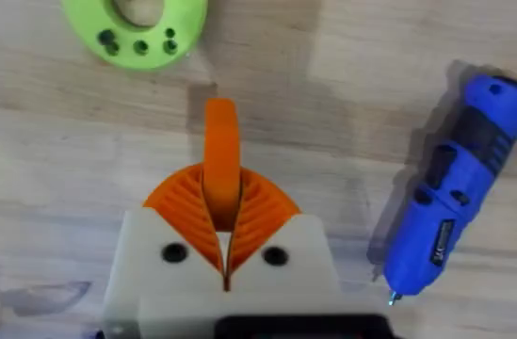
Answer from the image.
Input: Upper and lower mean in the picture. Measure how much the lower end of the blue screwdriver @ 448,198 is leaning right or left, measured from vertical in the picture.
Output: 26° left
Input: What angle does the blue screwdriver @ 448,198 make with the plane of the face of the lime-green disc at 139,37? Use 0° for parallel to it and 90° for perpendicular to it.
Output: 7°
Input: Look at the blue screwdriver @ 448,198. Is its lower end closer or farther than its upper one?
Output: Farther
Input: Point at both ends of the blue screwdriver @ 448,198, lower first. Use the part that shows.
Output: 395,307 and 506,77
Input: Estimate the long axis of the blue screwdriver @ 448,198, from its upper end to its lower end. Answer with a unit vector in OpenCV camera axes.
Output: x=-0.16, y=0.88, z=0.44
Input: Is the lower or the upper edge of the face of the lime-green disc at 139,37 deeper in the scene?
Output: Lower
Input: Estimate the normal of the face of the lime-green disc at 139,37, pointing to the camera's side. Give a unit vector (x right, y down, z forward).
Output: x=0.09, y=0.56, z=-0.82
